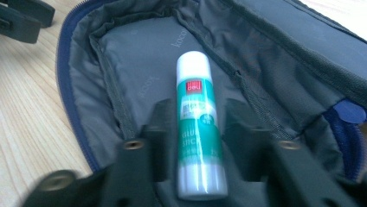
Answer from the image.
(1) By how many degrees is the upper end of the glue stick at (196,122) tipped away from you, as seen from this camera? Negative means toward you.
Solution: 30
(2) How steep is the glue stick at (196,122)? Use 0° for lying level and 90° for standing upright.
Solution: 1°
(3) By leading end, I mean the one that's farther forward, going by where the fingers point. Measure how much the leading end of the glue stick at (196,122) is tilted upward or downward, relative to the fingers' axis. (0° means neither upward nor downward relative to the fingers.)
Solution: 40° upward
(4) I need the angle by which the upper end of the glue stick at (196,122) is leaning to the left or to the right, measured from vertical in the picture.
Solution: 3° to the left
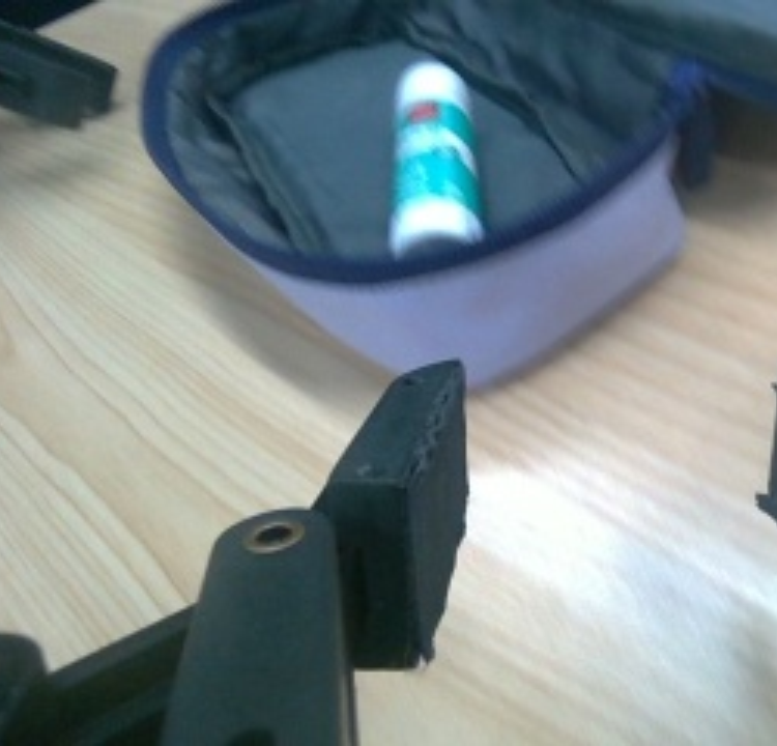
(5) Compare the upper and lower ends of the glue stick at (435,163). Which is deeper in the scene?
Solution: the upper end
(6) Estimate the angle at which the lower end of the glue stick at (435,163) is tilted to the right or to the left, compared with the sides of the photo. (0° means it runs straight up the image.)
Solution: 3° to the right
